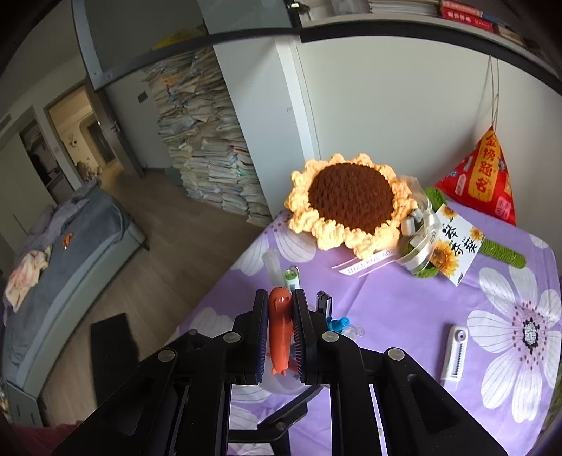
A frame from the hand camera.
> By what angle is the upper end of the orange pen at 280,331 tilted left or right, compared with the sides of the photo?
right by 1 deg
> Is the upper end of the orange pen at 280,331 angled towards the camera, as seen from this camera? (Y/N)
Y
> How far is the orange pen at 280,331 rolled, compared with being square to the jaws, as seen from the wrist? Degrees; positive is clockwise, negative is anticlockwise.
0
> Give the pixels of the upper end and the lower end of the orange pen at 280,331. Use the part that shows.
280,287 and 279,375
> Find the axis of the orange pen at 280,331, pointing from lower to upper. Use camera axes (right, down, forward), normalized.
x=0.01, y=-0.97, z=-0.23
